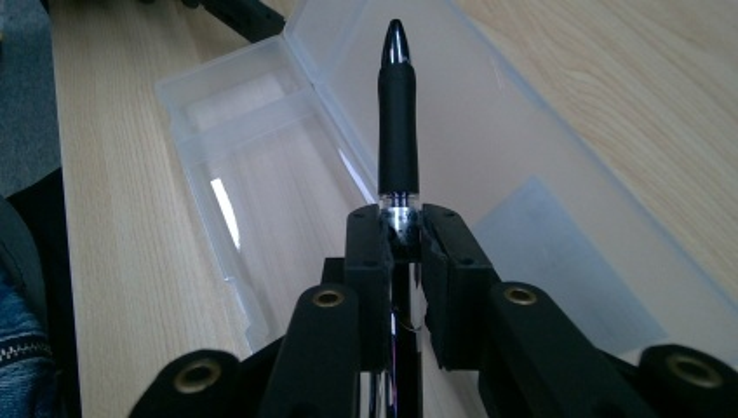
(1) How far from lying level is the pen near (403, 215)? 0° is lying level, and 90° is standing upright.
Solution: 14 degrees.
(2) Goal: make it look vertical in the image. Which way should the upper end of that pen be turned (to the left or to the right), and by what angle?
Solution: Turn it right by 2 degrees.
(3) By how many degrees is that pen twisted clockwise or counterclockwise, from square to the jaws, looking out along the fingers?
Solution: CCW by 2 degrees.
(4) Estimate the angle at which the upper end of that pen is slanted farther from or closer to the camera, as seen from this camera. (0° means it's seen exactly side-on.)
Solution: Farther by 12 degrees.
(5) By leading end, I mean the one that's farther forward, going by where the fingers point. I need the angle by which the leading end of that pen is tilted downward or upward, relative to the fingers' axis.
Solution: Up by 62 degrees.
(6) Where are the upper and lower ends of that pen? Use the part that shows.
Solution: (395, 19) and (410, 415)
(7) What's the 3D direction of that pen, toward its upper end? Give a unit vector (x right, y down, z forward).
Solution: (-0.02, -0.98, 0.18)
